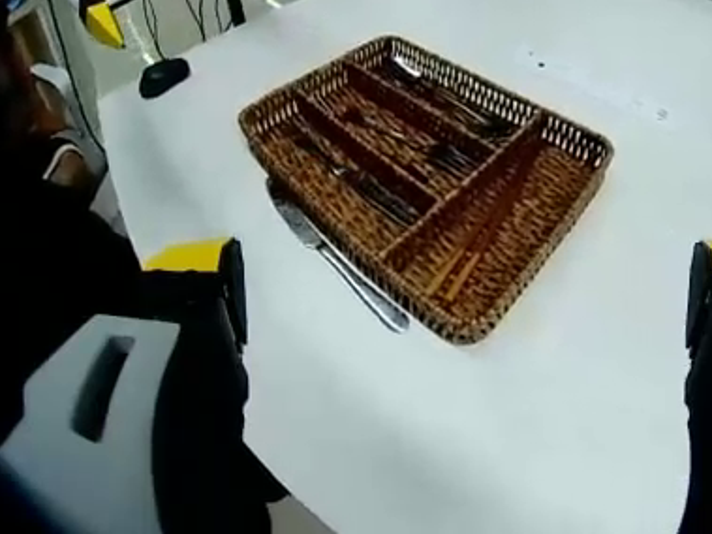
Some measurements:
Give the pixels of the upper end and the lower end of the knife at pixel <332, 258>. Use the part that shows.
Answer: <265, 181> and <406, 327>
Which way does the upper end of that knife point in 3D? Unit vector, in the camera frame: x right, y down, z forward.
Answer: [-0.64, -0.64, 0.43]
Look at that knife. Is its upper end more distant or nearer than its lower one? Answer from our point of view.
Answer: more distant
